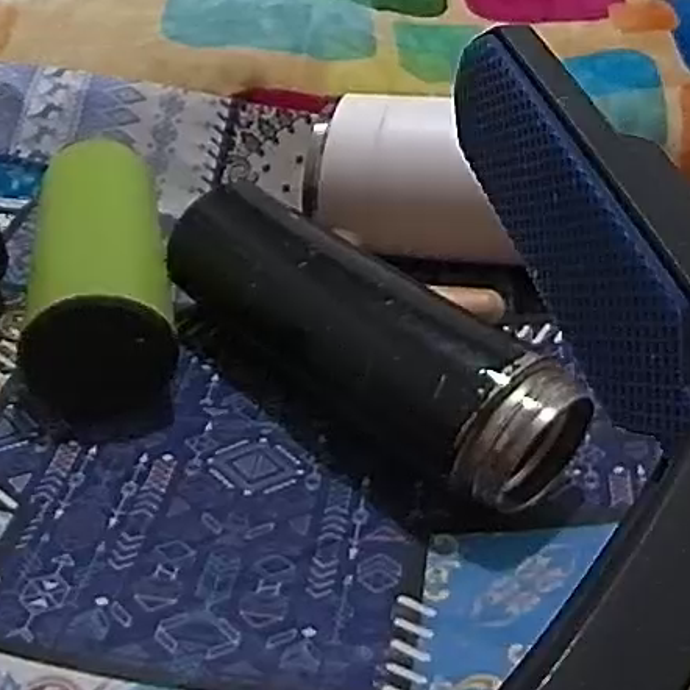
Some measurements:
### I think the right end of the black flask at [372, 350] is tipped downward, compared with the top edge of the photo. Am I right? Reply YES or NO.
YES

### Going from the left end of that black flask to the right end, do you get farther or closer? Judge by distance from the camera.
Closer.

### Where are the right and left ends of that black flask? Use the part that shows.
[564, 472] and [182, 214]

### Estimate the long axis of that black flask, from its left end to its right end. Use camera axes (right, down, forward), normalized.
(0.66, 0.50, -0.55)

